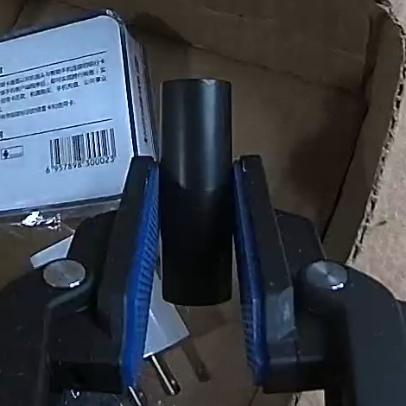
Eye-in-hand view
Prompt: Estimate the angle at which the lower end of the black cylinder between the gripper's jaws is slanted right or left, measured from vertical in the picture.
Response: 1° right

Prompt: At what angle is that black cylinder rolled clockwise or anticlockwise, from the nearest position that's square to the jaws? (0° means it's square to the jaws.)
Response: 2° anticlockwise

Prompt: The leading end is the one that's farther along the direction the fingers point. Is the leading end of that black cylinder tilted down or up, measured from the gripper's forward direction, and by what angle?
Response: 65° up

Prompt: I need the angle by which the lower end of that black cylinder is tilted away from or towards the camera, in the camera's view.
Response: 8° away

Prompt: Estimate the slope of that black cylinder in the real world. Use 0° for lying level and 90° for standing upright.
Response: 14°

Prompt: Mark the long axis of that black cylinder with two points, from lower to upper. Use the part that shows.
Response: x=198, y=305 and x=193, y=78

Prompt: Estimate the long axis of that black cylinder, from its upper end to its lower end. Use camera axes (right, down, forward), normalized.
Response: (0.02, 0.99, 0.15)

